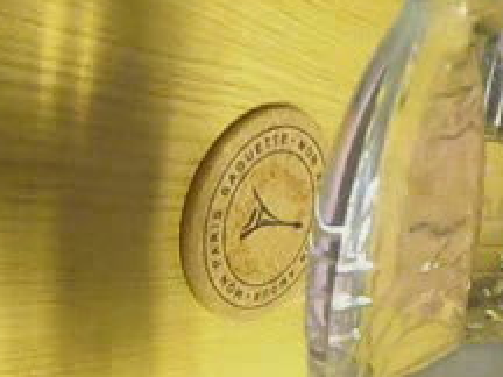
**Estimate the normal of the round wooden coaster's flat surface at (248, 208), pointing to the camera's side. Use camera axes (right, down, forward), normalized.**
x=0.74, y=0.18, z=-0.64

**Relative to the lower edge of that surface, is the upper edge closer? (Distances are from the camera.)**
Yes

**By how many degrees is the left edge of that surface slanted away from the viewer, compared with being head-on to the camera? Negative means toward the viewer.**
-49

